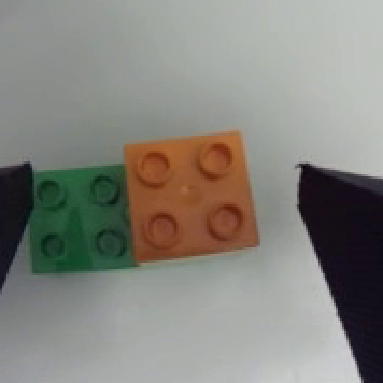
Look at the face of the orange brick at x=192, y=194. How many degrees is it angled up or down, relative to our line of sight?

11° up

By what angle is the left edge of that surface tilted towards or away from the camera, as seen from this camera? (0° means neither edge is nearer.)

1° towards the camera

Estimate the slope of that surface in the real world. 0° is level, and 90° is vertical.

0°

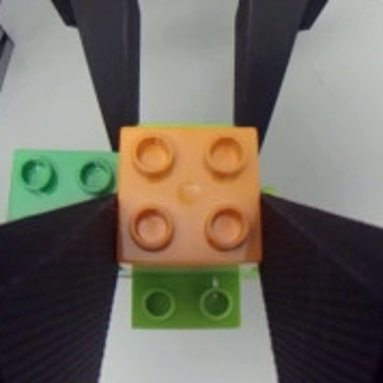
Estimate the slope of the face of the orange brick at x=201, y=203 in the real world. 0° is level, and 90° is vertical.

31°

